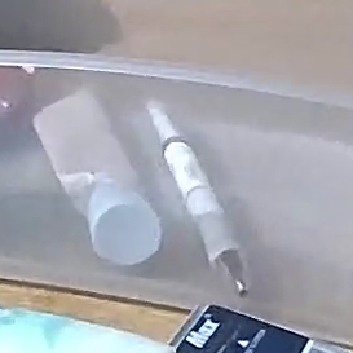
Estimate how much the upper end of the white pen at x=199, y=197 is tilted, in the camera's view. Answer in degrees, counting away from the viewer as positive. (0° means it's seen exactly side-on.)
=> -24
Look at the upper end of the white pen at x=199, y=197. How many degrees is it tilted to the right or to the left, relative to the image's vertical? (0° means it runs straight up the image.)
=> 26 deg left
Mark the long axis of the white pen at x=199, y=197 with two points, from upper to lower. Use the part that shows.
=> x=151, y=101 and x=244, y=295
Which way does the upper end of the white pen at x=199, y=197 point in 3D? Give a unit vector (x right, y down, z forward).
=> x=-0.40, y=-0.84, z=-0.37
